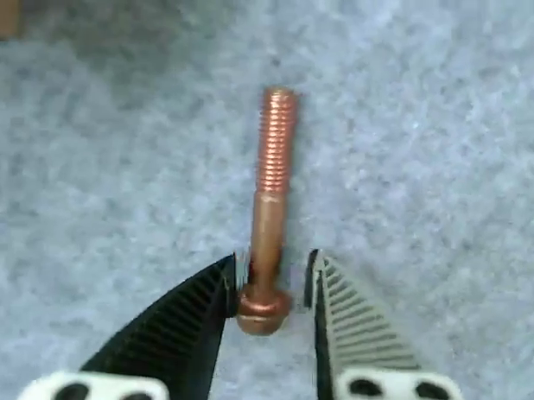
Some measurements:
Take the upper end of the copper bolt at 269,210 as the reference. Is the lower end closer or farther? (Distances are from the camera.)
Farther
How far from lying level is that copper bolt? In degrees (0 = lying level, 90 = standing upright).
3 degrees
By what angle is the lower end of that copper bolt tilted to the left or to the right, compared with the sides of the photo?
5 degrees left
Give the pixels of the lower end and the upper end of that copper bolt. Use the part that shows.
258,335 and 281,87
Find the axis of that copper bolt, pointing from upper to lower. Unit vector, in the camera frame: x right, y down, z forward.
x=-0.08, y=0.92, z=0.38
